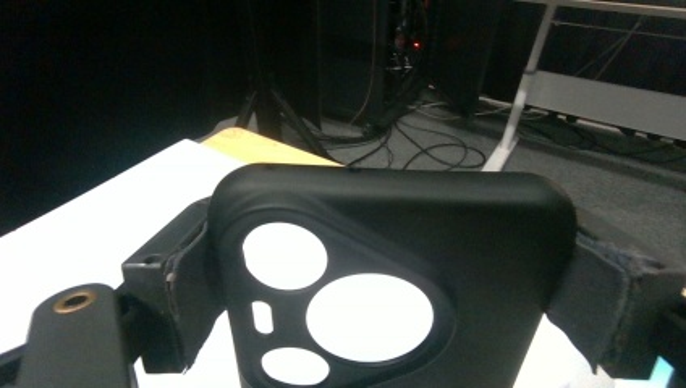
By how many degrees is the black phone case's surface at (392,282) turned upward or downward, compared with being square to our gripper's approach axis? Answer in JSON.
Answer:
{"direction": "down", "degrees": 4}
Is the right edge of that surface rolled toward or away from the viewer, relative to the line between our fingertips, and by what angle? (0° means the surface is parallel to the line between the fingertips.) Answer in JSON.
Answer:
{"direction": "toward", "degrees": 2}
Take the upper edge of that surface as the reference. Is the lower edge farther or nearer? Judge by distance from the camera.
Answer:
Farther.
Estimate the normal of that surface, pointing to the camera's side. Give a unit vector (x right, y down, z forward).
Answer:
[-0.03, 0.38, -0.92]
